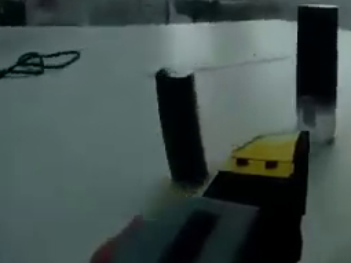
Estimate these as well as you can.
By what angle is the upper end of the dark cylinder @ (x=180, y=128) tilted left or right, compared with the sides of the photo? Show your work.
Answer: Ends: upper (x=175, y=69); lower (x=191, y=187)
Result: Left by 7 degrees.
